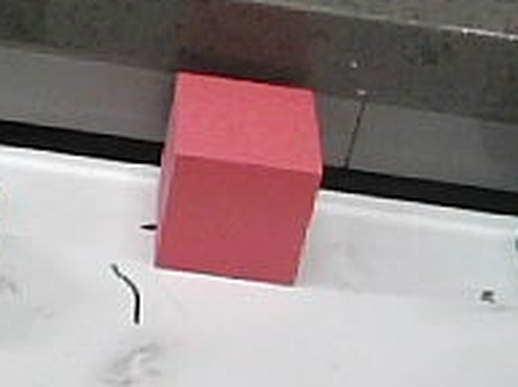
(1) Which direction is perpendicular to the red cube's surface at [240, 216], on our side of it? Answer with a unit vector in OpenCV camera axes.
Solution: x=0.01, y=0.64, z=-0.77
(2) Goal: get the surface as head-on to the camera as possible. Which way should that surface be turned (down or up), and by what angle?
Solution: turn it up by 40 degrees
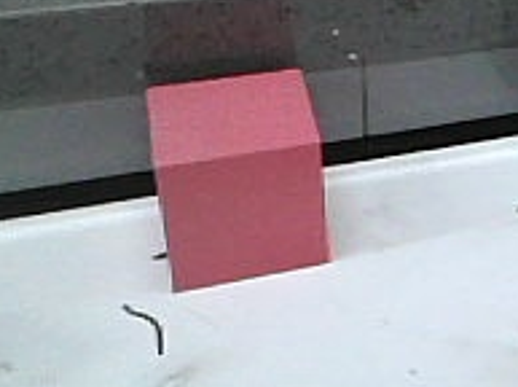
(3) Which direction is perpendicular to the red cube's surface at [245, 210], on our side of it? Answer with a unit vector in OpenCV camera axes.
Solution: x=0.11, y=0.57, z=-0.81
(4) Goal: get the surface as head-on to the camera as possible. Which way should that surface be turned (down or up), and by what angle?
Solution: turn it up by 36 degrees
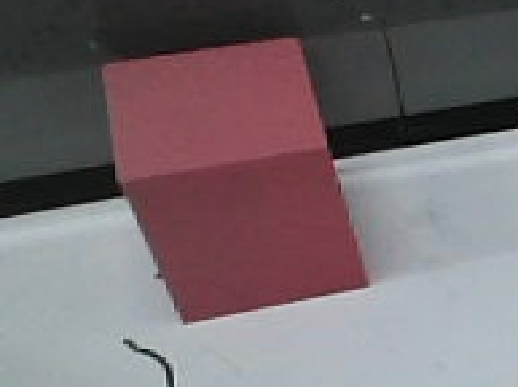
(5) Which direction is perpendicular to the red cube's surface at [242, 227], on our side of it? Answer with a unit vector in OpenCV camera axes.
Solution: x=0.10, y=0.64, z=-0.76
